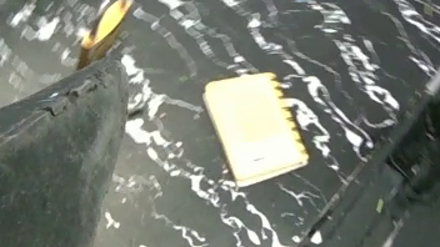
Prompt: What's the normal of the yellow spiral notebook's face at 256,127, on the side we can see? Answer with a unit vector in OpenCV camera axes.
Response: (0.22, -0.39, -0.90)

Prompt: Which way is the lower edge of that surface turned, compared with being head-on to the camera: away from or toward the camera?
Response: toward

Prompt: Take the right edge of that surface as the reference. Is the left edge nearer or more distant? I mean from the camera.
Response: nearer

